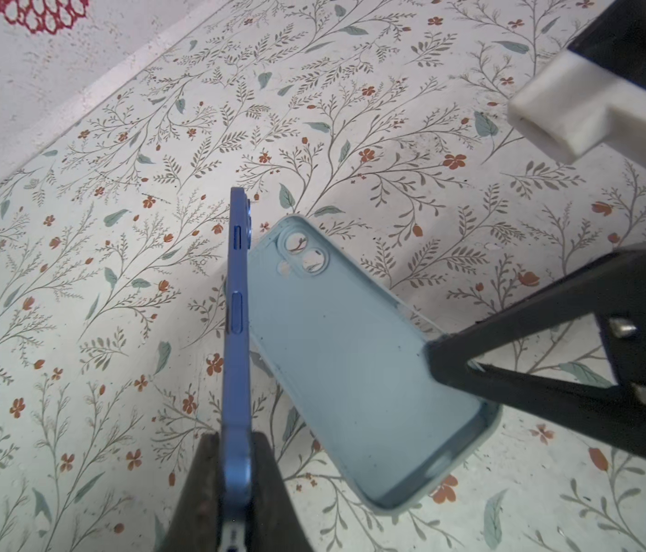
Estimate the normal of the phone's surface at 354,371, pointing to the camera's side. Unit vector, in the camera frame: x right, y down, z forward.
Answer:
x=0.17, y=-0.43, z=-0.89
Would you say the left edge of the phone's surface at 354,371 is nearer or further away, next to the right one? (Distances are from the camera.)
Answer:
Nearer.
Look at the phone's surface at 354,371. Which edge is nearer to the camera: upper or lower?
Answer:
Lower.
